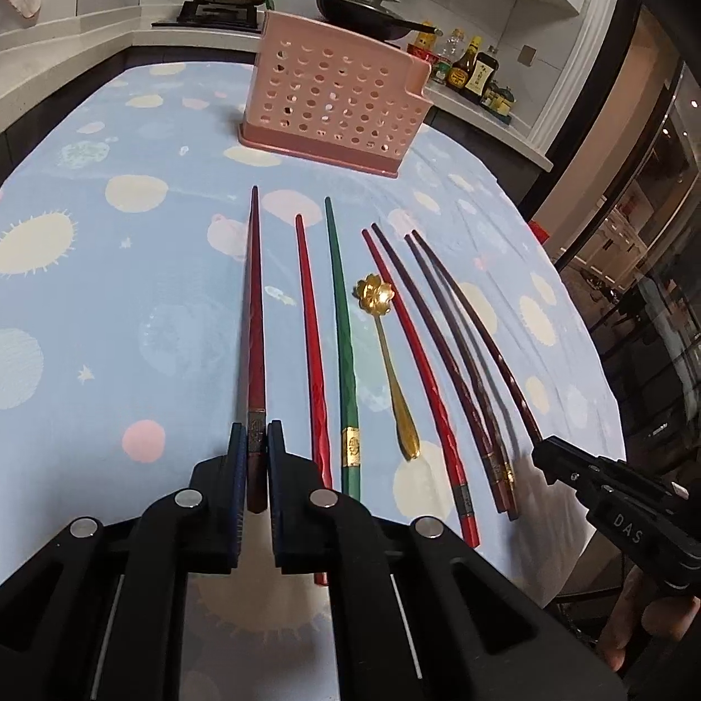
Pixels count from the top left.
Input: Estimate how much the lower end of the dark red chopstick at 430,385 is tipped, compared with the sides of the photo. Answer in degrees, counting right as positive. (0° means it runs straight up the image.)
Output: 19
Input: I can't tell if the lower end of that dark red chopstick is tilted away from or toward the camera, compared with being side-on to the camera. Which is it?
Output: toward
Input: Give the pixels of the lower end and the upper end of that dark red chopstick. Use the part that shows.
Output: 472,548 and 363,229
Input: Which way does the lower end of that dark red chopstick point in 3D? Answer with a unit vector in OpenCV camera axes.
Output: (0.26, 0.85, -0.45)
